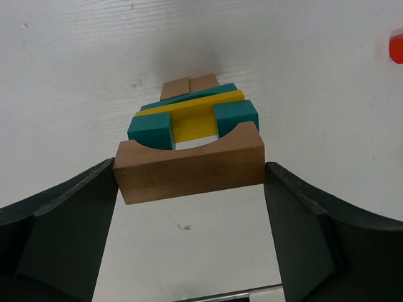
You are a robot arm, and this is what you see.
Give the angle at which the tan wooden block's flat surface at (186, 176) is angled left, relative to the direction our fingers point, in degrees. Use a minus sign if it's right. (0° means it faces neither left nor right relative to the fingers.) -3
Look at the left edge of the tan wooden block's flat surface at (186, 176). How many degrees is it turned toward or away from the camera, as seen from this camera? 0°
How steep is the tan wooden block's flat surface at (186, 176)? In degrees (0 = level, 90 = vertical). 2°
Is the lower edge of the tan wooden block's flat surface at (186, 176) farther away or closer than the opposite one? farther away
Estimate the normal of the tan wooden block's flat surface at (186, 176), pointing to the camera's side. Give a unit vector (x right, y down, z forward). [0.04, 0.52, -0.85]
